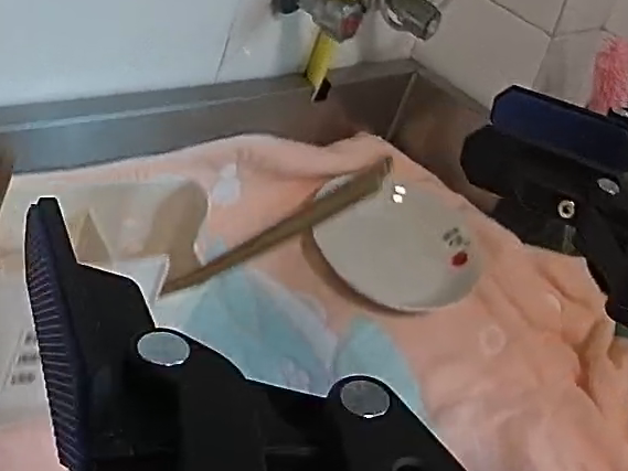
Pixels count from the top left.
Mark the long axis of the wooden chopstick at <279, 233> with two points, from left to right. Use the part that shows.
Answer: <159, 294> and <394, 165>
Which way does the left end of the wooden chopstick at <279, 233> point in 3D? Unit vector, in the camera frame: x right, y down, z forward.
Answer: (-0.81, 0.41, 0.42)
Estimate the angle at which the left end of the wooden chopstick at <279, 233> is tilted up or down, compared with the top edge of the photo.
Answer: 29° down
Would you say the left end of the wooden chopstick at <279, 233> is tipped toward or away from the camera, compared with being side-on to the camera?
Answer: away from the camera
